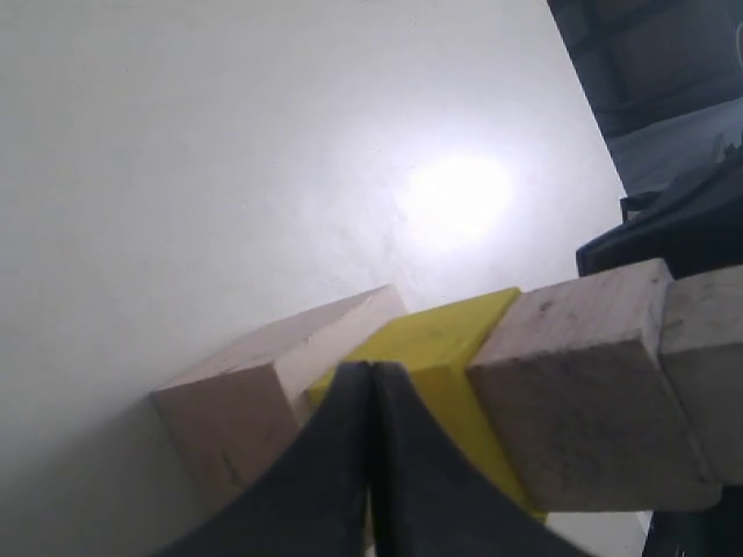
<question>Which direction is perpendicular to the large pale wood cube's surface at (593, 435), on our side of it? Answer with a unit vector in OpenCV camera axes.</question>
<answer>(-0.49, 0.44, -0.76)</answer>
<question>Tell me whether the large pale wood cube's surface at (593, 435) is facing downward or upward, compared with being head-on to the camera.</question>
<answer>Down</answer>
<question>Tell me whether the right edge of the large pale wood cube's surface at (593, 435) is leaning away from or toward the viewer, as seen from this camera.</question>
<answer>Toward</answer>
